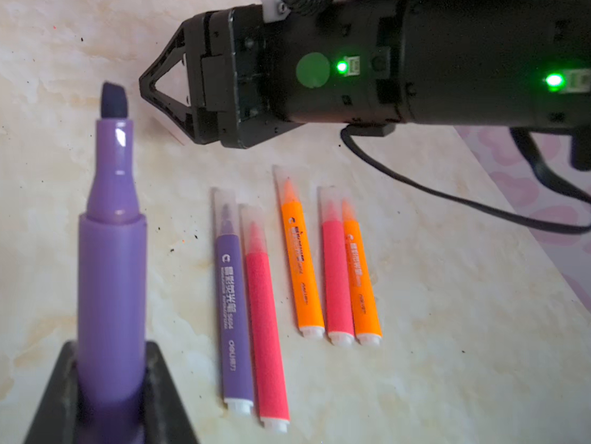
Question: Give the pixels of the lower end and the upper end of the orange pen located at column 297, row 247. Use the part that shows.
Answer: column 313, row 338 and column 283, row 165

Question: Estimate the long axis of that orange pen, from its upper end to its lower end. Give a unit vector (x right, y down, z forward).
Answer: [0.12, 0.86, -0.50]

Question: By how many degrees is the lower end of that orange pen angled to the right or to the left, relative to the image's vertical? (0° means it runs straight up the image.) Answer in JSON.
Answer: {"direction": "right", "degrees": 10}

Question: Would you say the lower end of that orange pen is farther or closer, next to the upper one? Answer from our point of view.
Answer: closer

